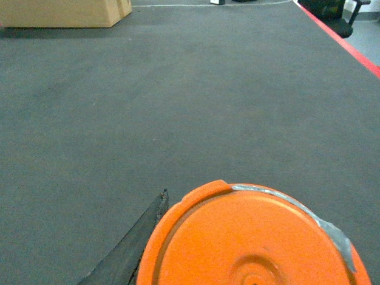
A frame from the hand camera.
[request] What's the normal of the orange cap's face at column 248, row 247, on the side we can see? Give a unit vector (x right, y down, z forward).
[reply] x=-0.01, y=-0.43, z=-0.90
